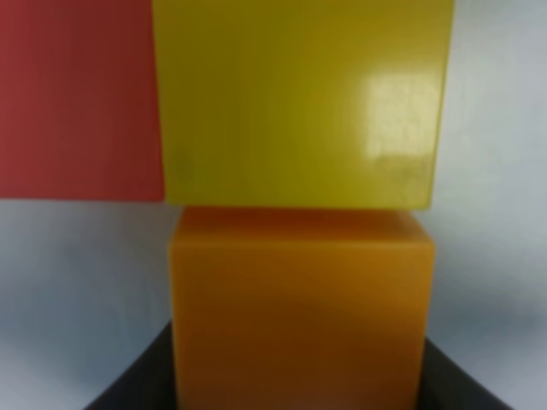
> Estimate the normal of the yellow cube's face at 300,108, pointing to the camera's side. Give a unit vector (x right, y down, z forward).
[0.01, 0.27, -0.96]
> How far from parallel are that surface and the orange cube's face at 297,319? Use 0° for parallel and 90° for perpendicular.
3 degrees.
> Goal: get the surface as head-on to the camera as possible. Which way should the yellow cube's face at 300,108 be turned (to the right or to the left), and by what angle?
Turn it left by 3 degrees.
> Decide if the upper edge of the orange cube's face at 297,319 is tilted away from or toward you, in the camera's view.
Toward.
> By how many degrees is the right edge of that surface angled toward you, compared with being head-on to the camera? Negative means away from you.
-4
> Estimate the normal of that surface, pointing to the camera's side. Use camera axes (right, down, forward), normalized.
[0.03, 0.31, -0.95]
